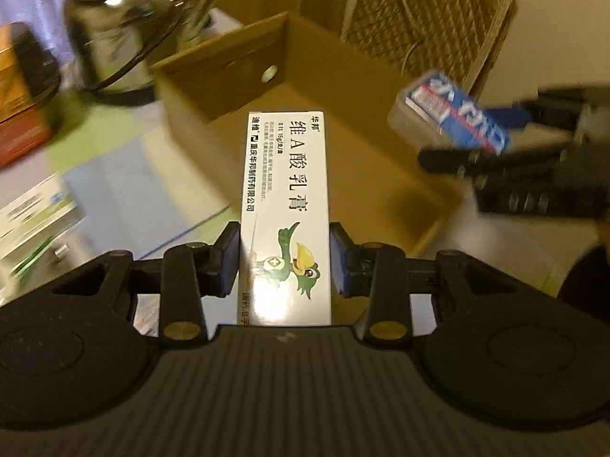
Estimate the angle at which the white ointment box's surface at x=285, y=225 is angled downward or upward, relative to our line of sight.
Up by 20 degrees
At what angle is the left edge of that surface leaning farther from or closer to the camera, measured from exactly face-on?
Farther by 6 degrees
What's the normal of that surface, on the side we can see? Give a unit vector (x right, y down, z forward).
(-0.05, -0.33, -0.94)
